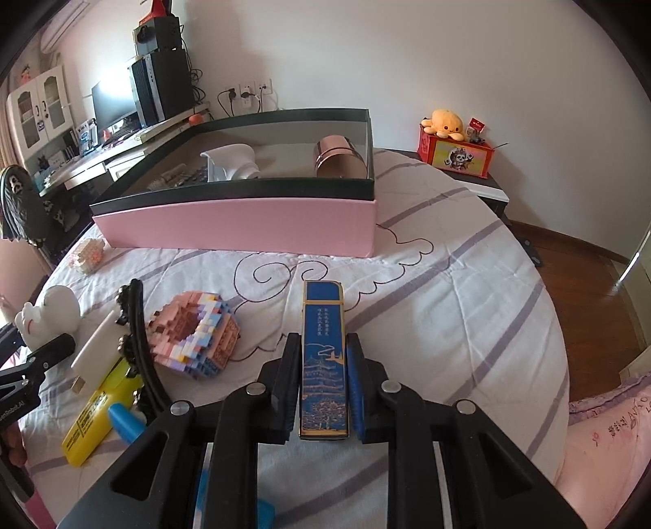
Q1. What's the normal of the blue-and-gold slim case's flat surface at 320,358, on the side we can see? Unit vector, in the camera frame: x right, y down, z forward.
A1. x=0.01, y=-0.73, z=-0.68

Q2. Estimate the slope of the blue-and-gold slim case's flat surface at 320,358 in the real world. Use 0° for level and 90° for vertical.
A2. 4°

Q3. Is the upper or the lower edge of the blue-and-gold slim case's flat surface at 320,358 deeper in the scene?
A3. The upper edge

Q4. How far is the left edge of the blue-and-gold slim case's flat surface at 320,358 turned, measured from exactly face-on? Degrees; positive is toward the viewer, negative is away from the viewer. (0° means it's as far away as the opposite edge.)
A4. 0

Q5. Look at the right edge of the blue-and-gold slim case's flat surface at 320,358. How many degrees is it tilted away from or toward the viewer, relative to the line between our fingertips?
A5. 1° toward the viewer

